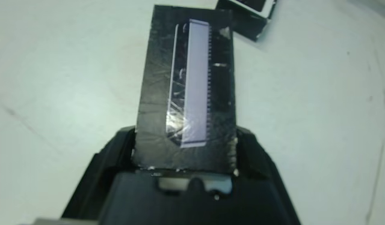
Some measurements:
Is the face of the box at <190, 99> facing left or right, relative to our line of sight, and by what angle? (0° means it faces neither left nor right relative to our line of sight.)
4° right
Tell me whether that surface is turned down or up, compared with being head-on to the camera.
Up
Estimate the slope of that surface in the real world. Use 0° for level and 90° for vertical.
11°
